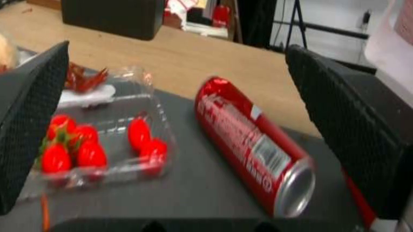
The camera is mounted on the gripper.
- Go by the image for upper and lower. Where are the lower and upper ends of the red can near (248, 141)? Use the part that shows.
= (304, 208) and (202, 85)
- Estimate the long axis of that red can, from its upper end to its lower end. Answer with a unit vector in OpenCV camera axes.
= (0.53, 0.54, -0.66)
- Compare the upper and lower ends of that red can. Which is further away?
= Upper.
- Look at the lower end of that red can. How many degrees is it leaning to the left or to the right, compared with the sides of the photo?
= Right by 40 degrees.
